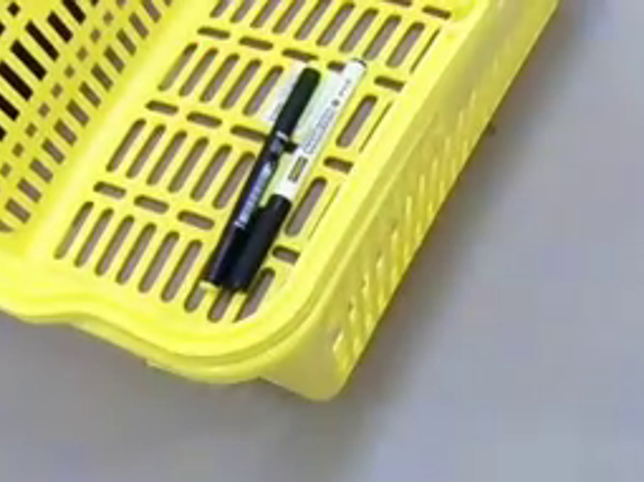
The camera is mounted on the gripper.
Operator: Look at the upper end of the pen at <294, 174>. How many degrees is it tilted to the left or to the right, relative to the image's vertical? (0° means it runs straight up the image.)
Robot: 28 degrees right.
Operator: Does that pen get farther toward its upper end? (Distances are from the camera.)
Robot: Yes.
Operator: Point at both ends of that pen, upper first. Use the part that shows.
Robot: <358, 61> and <234, 290>
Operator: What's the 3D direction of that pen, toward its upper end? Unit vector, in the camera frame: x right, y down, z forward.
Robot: [0.40, -0.83, 0.39]
